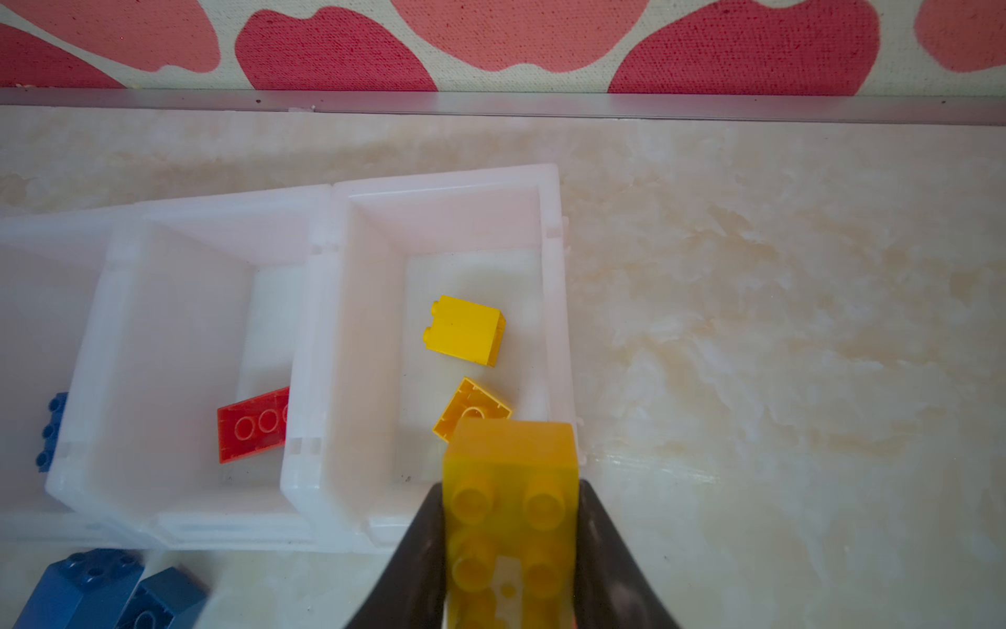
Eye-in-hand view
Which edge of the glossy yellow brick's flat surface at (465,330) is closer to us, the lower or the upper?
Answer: The lower edge
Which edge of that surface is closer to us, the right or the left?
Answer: The right edge
